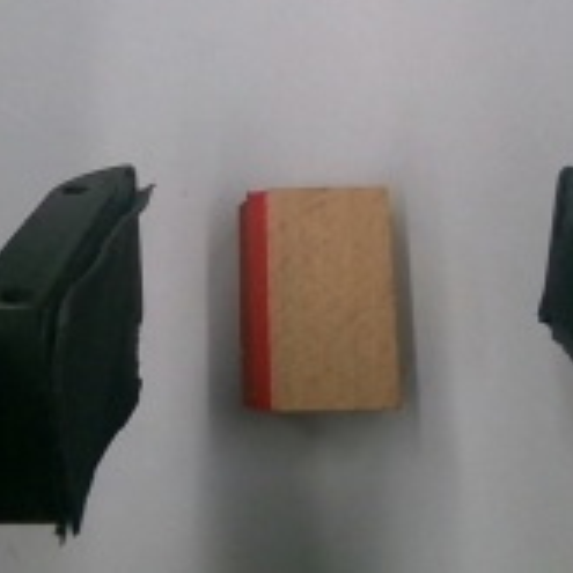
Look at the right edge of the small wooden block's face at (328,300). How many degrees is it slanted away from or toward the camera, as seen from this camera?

3 degrees away from the camera.

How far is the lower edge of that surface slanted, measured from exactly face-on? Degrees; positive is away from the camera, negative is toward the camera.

-5

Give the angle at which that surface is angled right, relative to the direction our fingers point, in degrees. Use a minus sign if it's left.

0

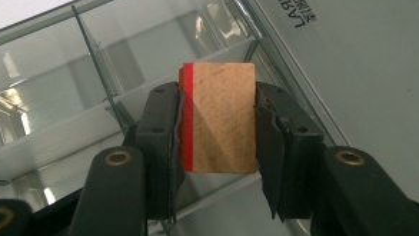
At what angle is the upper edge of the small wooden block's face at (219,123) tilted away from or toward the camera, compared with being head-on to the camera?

8 degrees toward the camera.

